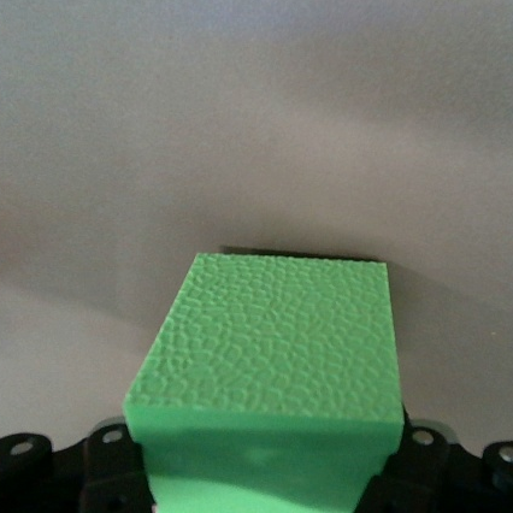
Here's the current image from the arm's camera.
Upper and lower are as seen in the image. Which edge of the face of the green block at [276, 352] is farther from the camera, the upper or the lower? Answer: The upper edge
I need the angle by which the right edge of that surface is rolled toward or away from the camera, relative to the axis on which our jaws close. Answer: Away from the camera by 3 deg
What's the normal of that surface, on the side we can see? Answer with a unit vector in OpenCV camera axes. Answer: x=-0.02, y=-0.82, z=-0.57
